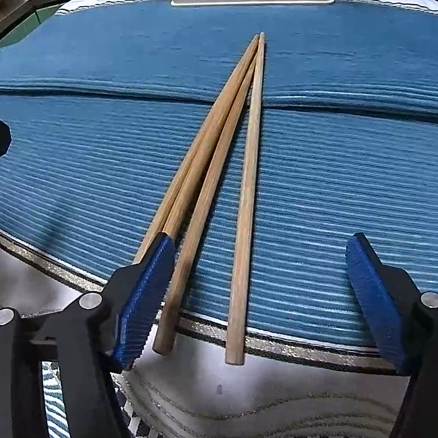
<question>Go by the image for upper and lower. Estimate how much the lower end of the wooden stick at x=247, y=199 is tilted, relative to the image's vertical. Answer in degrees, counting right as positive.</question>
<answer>-5</answer>
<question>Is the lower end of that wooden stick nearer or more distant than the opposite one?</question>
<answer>Nearer</answer>
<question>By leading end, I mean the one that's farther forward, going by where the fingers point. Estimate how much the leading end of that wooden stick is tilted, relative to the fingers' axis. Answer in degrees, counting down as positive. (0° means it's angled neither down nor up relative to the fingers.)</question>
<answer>-38</answer>
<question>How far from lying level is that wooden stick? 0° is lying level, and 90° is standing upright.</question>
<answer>4 degrees</answer>
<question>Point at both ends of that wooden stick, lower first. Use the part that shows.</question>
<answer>x=233, y=364 and x=262, y=32</answer>
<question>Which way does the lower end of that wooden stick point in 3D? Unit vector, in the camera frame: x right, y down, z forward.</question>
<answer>[-0.12, 0.89, -0.43]</answer>
